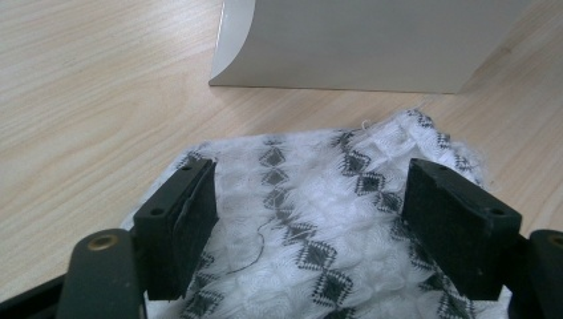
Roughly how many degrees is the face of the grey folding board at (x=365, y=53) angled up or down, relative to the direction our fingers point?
42 degrees down

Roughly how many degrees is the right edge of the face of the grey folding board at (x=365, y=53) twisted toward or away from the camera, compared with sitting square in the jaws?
1 degree toward

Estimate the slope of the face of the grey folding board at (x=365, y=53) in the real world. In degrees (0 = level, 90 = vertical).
87 degrees

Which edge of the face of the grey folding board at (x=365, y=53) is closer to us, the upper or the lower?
upper

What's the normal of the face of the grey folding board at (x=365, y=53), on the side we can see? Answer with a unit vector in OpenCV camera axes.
x=-0.03, y=0.86, z=-0.51

